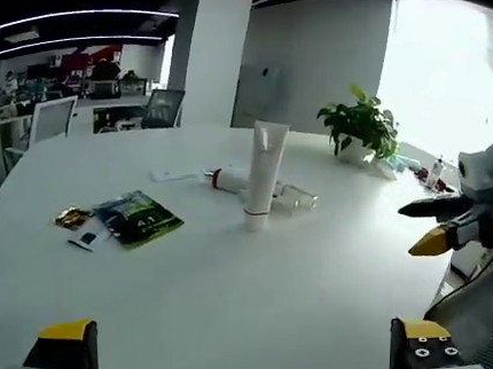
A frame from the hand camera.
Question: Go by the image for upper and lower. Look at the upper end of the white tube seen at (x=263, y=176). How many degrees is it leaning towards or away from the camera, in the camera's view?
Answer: 20 degrees towards

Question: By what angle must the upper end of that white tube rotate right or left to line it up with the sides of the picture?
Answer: turn it 10 degrees left

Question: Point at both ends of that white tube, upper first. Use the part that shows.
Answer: (x=272, y=122) and (x=253, y=230)

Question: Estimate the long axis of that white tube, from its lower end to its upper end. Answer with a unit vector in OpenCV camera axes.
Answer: [0.14, -0.92, -0.36]

